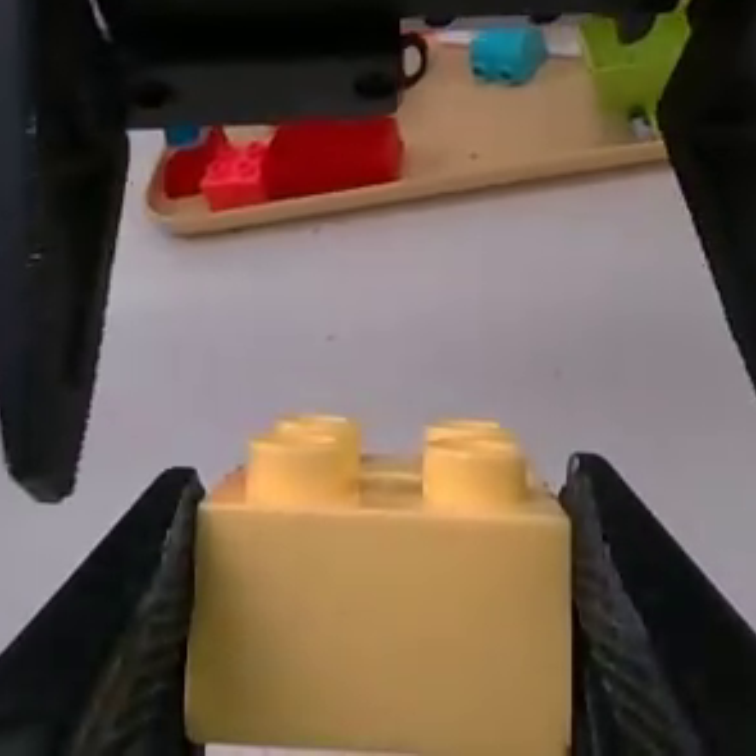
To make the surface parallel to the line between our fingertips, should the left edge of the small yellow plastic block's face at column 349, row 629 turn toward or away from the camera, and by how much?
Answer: 0 degrees
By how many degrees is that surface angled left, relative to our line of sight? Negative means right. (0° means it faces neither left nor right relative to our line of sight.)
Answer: 3
